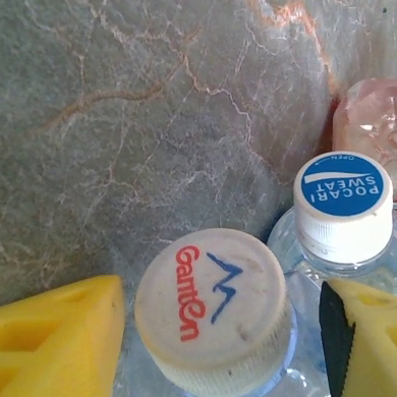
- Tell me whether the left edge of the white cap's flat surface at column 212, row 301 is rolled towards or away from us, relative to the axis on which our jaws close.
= Away from us.
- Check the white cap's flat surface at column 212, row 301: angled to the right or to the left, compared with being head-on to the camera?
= To the left.
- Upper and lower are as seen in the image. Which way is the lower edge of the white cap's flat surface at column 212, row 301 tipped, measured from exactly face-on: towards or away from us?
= Towards us.
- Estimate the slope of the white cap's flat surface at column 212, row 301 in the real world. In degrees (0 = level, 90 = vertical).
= 89°.
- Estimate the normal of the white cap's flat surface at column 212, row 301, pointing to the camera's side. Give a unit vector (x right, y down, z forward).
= x=-0.22, y=-0.63, z=-0.75
